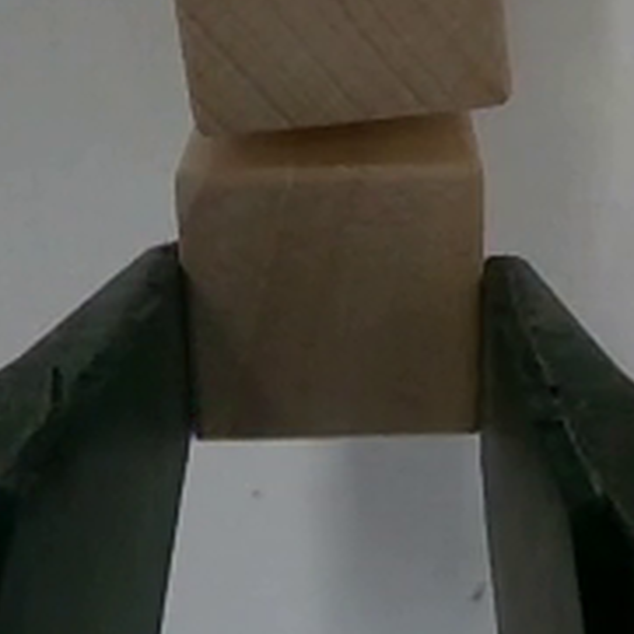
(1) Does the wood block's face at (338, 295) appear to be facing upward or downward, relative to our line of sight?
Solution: downward
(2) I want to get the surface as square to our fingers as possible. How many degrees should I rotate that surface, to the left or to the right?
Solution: turn it 3° to the right
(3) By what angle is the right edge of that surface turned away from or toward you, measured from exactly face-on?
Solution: 5° toward me
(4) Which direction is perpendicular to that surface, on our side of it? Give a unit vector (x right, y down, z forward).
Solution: [-0.10, 0.47, -0.88]
